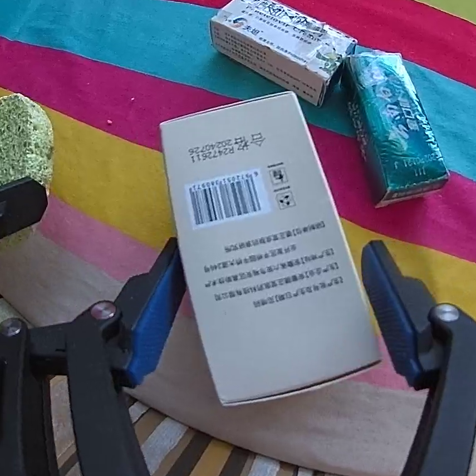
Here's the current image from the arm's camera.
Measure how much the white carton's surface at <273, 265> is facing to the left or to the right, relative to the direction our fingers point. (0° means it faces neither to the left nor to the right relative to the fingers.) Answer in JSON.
{"direction": "left", "degrees": 1}

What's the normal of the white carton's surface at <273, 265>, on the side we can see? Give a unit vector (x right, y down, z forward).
x=-0.12, y=-0.16, z=-0.98

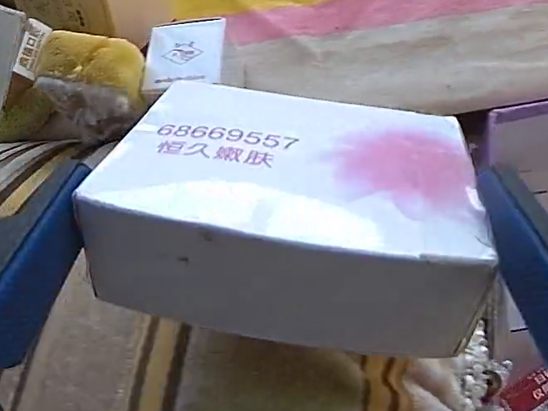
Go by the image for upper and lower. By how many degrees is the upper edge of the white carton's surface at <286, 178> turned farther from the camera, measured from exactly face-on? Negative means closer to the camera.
54

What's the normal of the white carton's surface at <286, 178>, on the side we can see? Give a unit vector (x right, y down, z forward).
x=0.06, y=-0.78, z=-0.63

